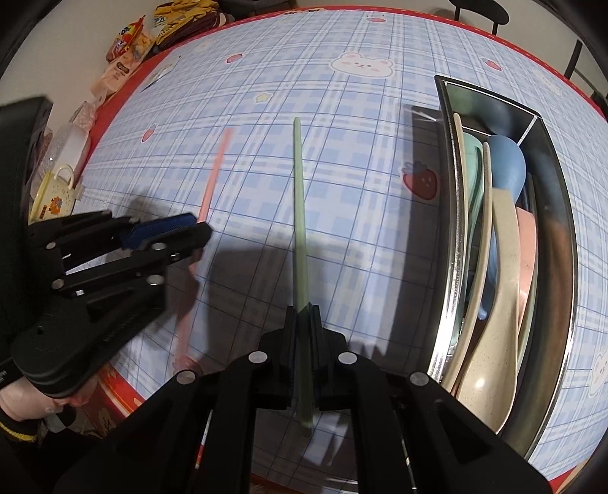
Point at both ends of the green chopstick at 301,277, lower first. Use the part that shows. 306,436 and 296,117
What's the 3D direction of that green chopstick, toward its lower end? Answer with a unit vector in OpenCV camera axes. (0.03, 0.95, -0.30)
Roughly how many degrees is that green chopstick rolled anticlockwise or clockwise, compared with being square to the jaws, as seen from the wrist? 2 deg anticlockwise
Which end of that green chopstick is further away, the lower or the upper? upper
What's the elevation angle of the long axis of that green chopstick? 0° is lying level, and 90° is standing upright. 1 deg
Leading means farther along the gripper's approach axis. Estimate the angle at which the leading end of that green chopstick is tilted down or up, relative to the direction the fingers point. 59 deg up
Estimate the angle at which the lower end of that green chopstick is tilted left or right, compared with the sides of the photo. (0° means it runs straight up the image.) 2 deg right
